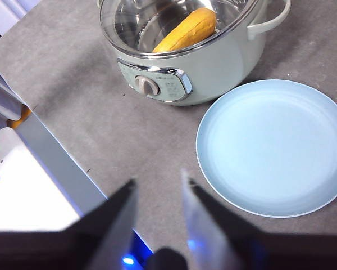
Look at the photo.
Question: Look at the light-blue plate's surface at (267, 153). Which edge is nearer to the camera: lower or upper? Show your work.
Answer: Normal (right, down, forward): x=-0.27, y=-0.40, z=-0.87
Result: lower

